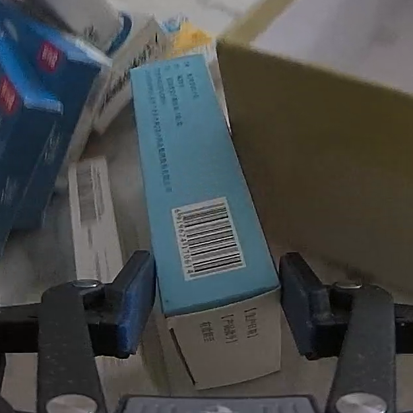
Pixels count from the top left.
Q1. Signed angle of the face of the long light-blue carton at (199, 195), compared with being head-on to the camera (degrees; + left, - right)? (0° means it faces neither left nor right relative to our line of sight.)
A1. 11

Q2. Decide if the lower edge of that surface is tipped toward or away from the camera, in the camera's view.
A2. Toward.

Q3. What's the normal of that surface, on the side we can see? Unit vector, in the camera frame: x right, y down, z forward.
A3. x=-0.13, y=-0.65, z=-0.75

